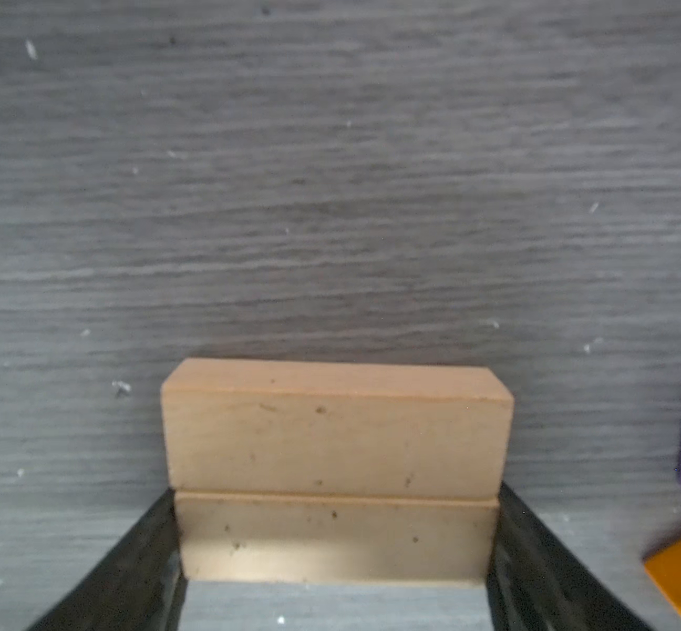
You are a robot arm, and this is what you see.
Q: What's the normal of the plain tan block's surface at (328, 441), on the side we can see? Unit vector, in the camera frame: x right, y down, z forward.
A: x=0.02, y=0.29, z=-0.96
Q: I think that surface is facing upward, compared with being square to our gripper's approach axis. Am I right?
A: Yep.
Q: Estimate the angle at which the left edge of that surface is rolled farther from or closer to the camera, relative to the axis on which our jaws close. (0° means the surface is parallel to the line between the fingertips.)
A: 1 degree farther.
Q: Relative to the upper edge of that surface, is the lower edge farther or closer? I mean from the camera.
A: Farther.
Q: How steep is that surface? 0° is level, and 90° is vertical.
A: 0 degrees.
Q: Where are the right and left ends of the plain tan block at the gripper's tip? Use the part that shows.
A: (517, 442) and (155, 427)
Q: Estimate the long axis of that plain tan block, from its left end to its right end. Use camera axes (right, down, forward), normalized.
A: x=1.00, y=0.04, z=0.04
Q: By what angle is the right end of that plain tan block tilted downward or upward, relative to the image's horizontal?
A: 2 degrees down.
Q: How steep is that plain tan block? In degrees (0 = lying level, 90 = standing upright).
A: 0 degrees.
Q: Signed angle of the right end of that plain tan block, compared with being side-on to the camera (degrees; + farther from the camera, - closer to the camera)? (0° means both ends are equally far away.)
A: 2
